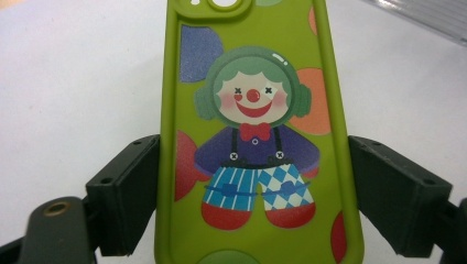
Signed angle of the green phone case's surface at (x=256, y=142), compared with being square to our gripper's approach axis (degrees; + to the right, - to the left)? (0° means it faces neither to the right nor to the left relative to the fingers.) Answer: -1
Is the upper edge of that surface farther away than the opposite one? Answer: yep
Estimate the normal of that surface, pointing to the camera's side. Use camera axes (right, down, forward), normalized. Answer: [-0.02, -0.20, -0.98]
